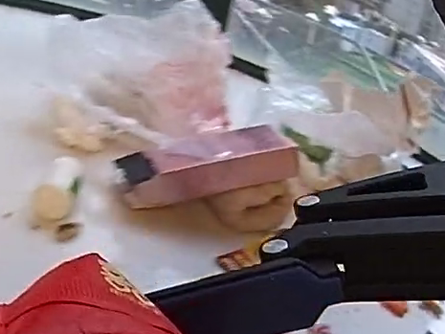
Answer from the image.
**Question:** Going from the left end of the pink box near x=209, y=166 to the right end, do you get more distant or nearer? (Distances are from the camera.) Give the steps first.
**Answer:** Ends: right x=297, y=147; left x=122, y=187
Axis, left to right (right, down, forward): (0.92, -0.24, 0.32)
Result: More distant.

